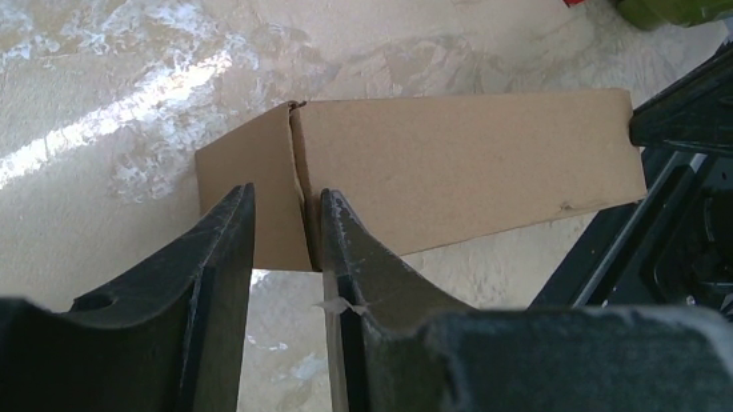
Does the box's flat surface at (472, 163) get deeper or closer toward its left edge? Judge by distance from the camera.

closer

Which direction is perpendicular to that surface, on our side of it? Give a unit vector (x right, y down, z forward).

x=0.56, y=-0.08, z=-0.82

